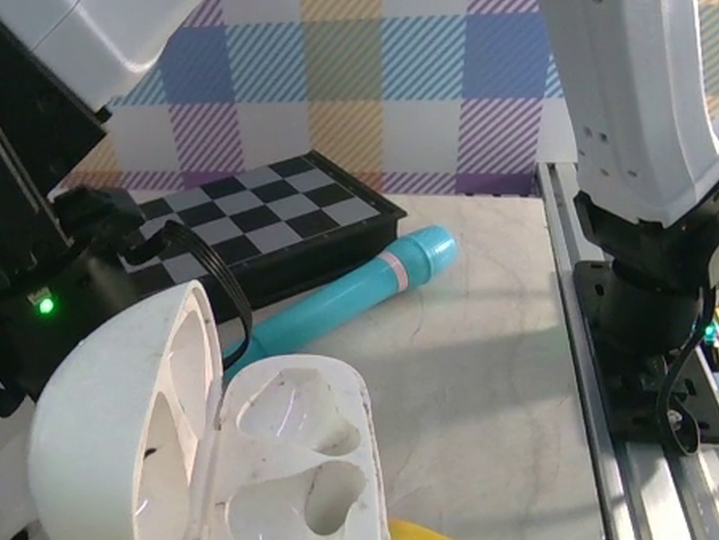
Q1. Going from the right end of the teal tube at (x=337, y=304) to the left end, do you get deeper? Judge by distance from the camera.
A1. No.

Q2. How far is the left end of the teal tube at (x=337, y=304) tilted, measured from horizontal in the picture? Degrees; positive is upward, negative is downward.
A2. -29

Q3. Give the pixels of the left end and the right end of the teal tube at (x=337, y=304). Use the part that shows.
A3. (x=223, y=368) and (x=454, y=239)

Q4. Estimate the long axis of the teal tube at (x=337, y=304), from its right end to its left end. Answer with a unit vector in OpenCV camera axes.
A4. x=-0.78, y=0.42, z=-0.47

